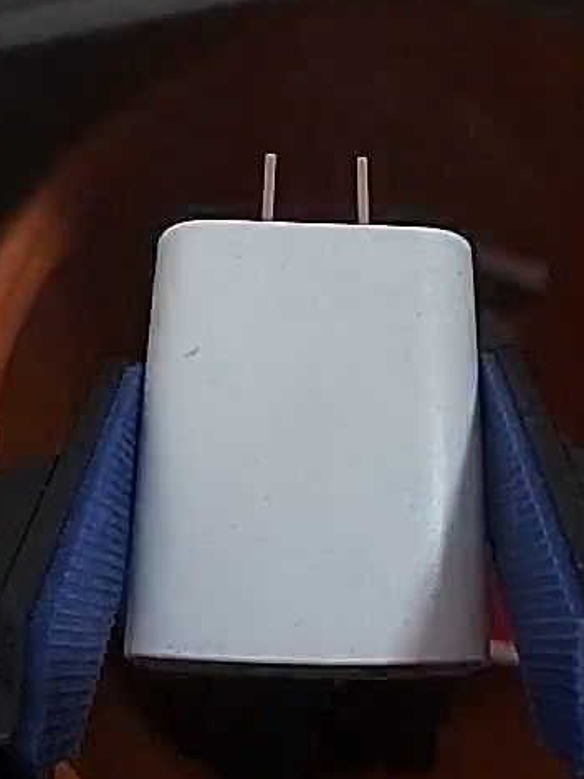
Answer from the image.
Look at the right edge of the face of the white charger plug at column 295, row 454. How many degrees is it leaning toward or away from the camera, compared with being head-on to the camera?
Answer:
away from the camera by 2 degrees
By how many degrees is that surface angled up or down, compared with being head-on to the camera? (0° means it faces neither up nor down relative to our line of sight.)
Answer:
up by 20 degrees
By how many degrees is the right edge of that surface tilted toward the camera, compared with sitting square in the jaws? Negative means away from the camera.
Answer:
-2
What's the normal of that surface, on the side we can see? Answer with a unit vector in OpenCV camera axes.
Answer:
[0.03, -0.39, -0.92]
